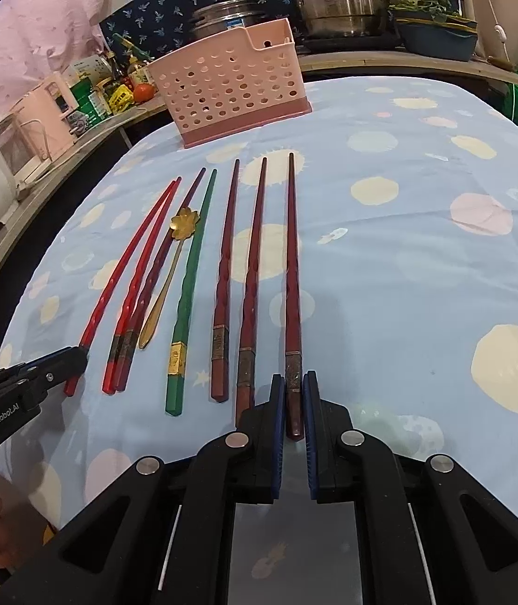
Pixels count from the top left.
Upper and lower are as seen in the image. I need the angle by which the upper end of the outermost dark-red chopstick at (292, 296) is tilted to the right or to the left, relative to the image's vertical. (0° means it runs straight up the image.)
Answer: 1 degree left.
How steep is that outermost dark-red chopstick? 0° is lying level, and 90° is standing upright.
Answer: 0 degrees.
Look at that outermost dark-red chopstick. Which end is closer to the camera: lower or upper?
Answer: Lower.
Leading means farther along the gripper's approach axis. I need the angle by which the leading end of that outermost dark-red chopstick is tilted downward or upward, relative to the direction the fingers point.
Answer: 42 degrees up.
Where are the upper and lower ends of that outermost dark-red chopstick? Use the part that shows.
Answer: (290, 152) and (294, 441)
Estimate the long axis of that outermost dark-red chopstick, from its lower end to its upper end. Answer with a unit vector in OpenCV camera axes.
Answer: (0.05, -0.82, 0.57)
